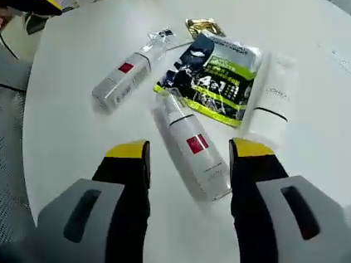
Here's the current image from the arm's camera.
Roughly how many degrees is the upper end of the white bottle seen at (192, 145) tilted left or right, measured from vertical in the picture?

left by 31°

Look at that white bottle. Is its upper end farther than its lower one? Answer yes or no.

yes

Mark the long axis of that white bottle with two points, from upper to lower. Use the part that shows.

(163, 92) and (225, 195)

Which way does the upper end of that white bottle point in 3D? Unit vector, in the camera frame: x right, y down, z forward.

x=-0.41, y=-0.80, z=0.44

